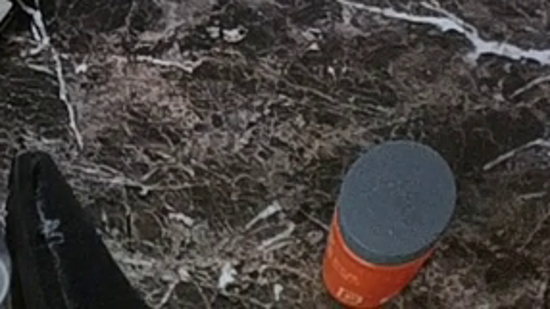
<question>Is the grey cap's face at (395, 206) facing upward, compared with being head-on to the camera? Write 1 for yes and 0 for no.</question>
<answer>1</answer>
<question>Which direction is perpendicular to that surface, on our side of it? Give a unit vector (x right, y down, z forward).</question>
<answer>[-0.09, -0.40, -0.91]</answer>
